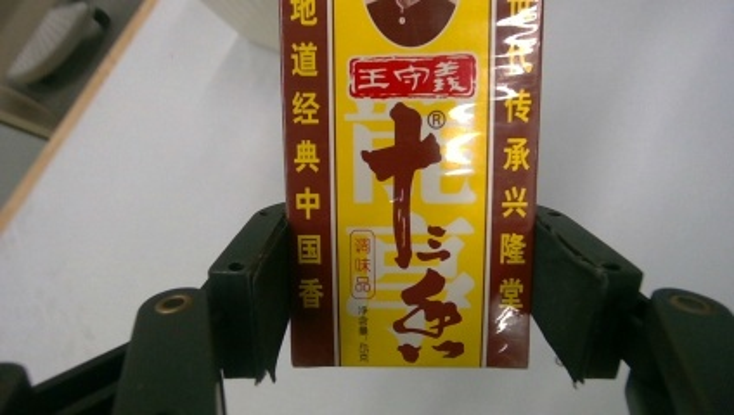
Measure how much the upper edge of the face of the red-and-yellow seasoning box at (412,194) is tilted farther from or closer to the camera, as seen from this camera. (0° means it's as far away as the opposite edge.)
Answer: closer to the camera by 5°
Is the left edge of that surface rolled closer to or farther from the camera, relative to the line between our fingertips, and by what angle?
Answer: farther from the camera by 3°
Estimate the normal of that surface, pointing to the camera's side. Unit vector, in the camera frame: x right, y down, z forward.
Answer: [-0.06, 0.13, -0.99]
